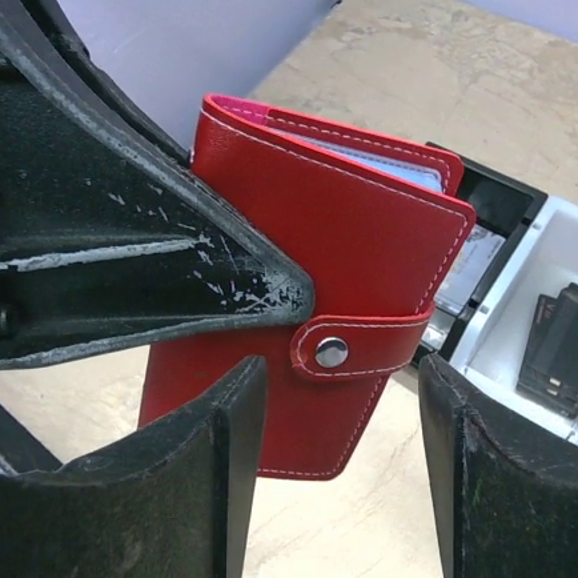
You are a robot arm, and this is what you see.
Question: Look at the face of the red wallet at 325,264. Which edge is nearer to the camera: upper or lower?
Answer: The upper edge

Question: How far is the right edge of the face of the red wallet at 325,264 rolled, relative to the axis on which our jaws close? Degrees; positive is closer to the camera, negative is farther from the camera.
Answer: -12

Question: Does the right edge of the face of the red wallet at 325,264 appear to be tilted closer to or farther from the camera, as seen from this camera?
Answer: Farther from the camera

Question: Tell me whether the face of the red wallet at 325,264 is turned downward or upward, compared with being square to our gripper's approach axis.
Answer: Upward

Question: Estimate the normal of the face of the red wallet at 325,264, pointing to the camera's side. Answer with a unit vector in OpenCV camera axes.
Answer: x=0.11, y=0.43, z=-0.90

